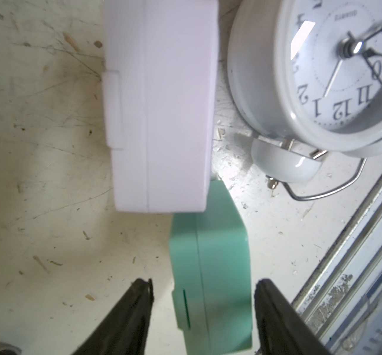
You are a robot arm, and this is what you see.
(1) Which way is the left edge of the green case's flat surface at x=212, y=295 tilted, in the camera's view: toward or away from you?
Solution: toward me
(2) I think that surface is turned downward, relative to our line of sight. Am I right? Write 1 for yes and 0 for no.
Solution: 1
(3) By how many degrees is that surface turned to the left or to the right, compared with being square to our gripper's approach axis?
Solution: 8 degrees to the right
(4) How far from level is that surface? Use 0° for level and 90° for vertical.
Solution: 3 degrees
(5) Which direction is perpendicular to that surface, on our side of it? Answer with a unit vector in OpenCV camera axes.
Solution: x=0.08, y=0.24, z=-0.97
